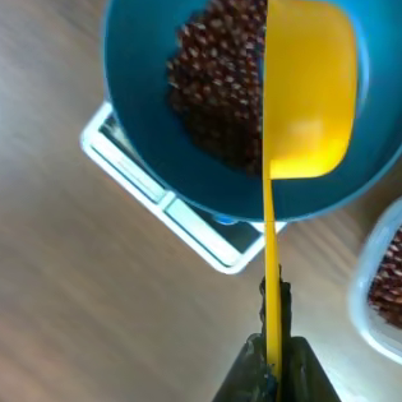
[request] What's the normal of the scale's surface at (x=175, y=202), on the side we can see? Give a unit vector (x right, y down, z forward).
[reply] [-0.30, 0.24, -0.92]
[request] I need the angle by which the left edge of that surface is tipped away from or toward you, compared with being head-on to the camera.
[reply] away by 22°
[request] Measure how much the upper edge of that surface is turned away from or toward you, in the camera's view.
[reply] toward by 15°
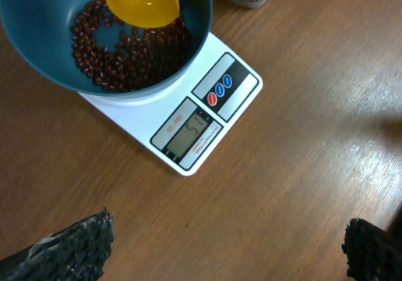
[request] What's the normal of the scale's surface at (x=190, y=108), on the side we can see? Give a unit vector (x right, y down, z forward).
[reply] [0.10, -0.04, -0.99]
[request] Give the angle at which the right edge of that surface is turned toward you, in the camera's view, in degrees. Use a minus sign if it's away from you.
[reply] -4
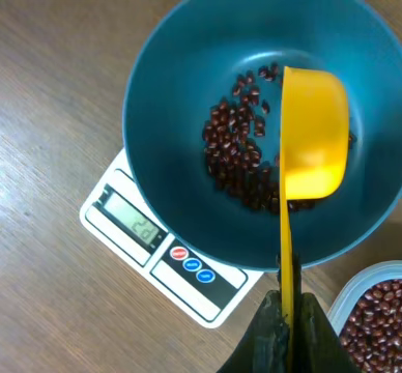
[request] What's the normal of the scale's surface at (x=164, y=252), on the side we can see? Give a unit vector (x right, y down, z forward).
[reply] [-0.39, 0.09, -0.92]
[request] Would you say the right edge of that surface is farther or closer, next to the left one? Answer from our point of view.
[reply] closer
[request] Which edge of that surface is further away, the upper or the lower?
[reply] lower
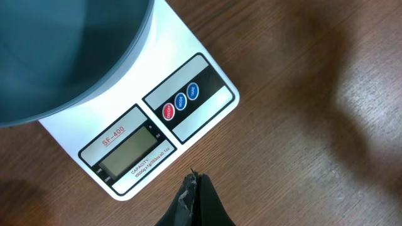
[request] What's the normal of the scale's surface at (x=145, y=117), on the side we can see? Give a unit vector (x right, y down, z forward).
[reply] [0.14, 0.07, -0.99]
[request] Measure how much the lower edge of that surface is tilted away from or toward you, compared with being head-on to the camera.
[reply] away by 5°
